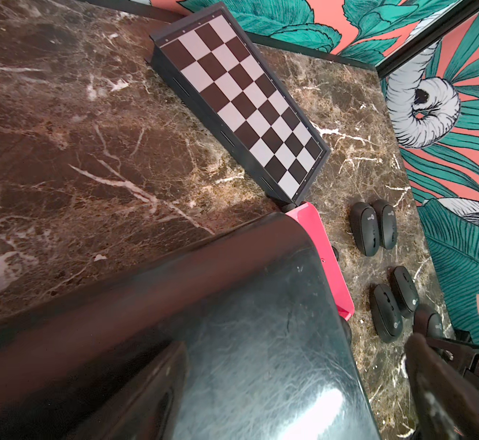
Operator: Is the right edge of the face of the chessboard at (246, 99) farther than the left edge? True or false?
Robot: true
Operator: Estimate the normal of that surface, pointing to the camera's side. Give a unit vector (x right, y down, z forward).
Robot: (0.42, -0.17, -0.89)
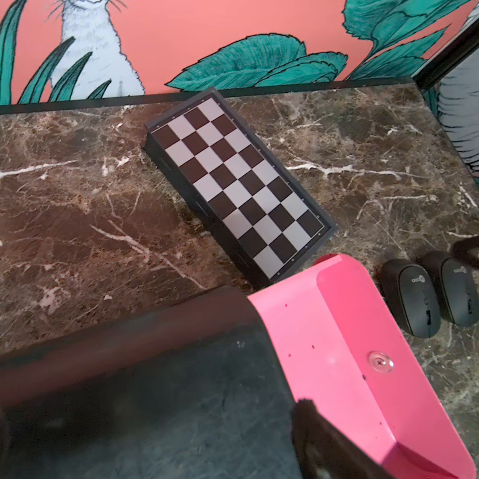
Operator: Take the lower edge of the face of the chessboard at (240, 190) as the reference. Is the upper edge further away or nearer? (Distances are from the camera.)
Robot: further away
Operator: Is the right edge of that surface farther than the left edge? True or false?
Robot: true
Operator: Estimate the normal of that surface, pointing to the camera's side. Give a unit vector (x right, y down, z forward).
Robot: (0.43, -0.37, -0.82)
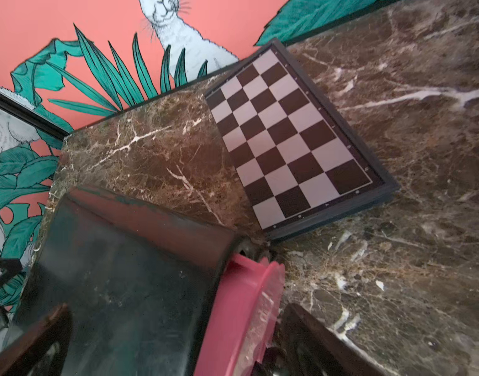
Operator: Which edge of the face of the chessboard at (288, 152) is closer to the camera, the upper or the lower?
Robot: the lower edge
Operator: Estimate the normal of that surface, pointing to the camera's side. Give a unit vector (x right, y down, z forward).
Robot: (-0.30, -0.31, -0.90)
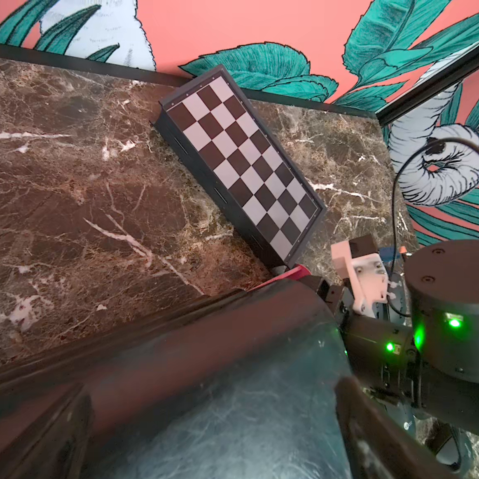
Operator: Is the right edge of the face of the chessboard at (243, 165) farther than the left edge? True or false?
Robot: true
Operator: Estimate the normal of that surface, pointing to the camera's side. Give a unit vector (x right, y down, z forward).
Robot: (0.55, -0.24, -0.80)
